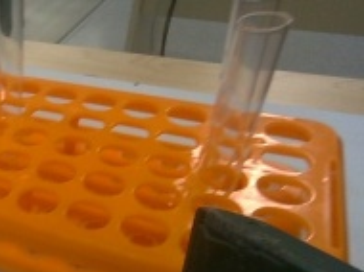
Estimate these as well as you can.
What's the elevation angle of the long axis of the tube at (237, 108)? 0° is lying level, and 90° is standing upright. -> 84 deg.
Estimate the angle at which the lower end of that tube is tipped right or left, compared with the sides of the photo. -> Left by 17 deg.
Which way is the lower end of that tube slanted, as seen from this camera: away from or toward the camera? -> Away.
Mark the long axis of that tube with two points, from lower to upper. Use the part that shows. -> (211, 191) and (267, 12)
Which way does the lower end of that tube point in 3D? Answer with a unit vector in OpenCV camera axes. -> [-0.12, 0.81, 0.58]
